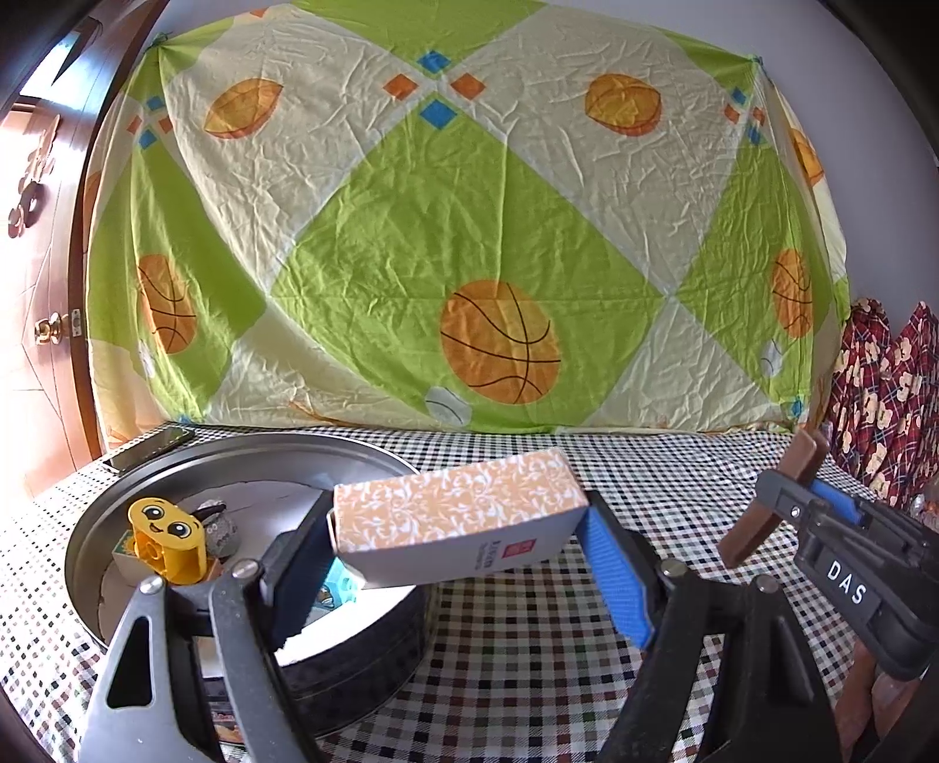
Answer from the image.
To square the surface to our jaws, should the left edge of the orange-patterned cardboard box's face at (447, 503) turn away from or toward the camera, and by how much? turn it away from the camera by 1°
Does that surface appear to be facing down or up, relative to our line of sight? up
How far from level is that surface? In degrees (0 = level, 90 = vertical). 27°
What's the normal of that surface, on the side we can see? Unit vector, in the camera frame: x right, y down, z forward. x=0.04, y=-0.76, z=-0.64
